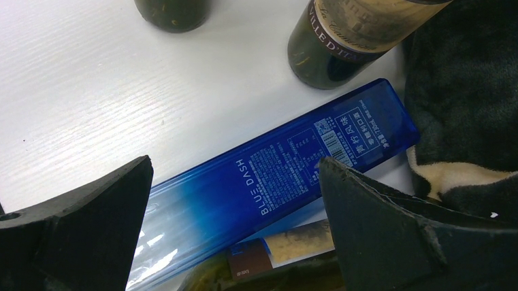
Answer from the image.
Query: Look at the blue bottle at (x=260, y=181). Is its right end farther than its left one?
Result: yes
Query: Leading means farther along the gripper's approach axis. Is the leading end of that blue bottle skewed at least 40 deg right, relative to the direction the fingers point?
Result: yes
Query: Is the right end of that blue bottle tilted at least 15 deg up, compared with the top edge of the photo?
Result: yes
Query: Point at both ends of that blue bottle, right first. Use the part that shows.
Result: (x=400, y=99) and (x=116, y=265)
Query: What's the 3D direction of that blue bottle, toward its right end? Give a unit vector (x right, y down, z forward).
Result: (0.85, -0.48, 0.19)
